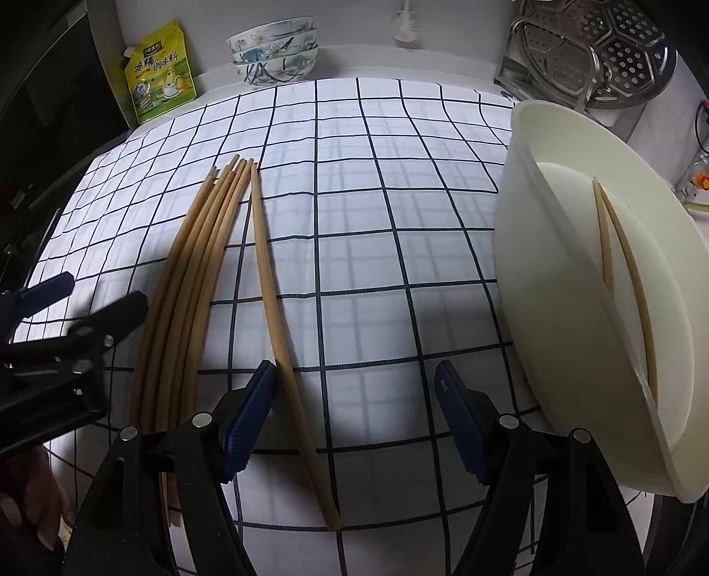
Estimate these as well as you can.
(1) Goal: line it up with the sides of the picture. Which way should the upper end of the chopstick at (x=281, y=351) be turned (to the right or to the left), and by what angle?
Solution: Turn it to the right by 13 degrees
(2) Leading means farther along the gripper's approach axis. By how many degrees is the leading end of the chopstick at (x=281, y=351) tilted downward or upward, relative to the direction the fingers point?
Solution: Upward by 50 degrees
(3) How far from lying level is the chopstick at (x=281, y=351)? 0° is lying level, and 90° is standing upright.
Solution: 0 degrees
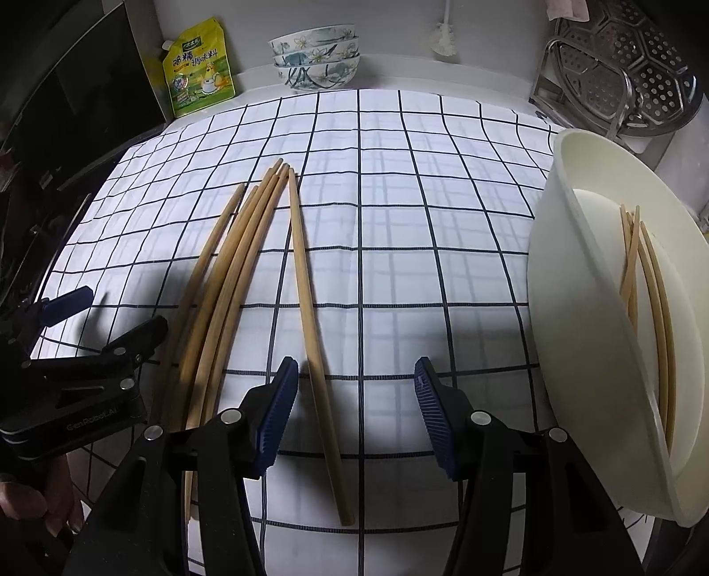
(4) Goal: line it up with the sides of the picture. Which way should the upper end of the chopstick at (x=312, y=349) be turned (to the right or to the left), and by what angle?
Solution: Turn it to the right by 9 degrees
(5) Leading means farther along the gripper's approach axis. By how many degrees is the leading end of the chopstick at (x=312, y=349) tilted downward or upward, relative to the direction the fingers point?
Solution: Upward by 48 degrees
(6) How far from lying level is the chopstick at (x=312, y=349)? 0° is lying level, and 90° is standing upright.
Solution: 0 degrees
